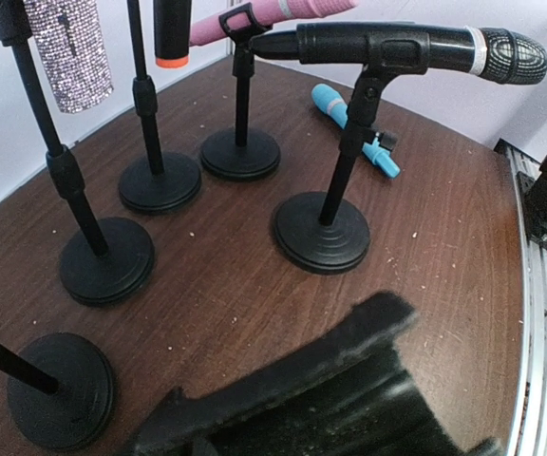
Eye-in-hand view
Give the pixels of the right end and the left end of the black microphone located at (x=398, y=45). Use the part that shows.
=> (x=546, y=70) and (x=252, y=47)
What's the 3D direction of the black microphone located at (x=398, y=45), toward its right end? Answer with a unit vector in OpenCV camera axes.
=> (0.98, 0.05, -0.20)
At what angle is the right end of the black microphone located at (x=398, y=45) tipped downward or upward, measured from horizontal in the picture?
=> 4° downward
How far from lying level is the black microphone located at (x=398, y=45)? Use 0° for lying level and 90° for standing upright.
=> 12°
